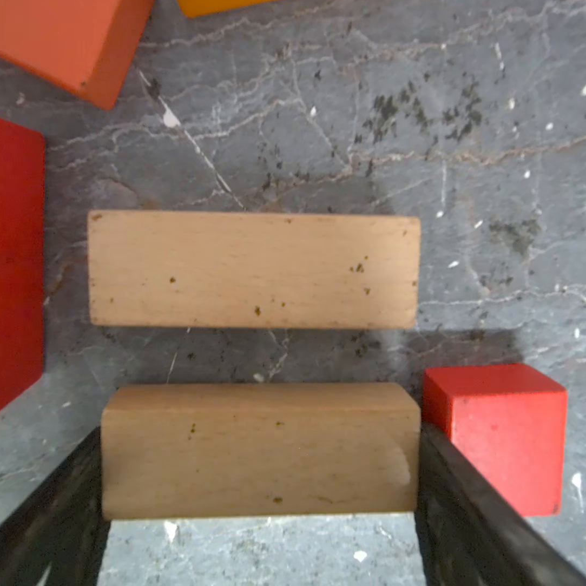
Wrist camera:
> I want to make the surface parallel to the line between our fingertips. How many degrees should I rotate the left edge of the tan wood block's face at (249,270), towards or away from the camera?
turn it away from the camera by 1 degree
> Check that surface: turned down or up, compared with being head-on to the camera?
down
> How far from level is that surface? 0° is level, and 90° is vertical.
0 degrees
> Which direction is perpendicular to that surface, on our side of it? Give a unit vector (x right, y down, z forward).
x=0.10, y=0.23, z=-0.97
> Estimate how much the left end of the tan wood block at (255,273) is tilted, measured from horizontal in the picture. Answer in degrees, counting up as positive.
0
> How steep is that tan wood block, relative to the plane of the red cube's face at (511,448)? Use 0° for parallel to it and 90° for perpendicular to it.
1 degree
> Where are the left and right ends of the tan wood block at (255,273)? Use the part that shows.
(86,273) and (421,272)
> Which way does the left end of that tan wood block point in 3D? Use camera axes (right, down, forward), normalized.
x=-0.99, y=0.01, z=-0.10
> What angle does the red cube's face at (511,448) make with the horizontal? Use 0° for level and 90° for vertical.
1 degree
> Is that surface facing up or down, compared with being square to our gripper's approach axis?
up
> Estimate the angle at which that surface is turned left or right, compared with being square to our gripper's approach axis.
0 degrees
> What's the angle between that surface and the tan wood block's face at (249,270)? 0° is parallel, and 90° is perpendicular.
1 degree
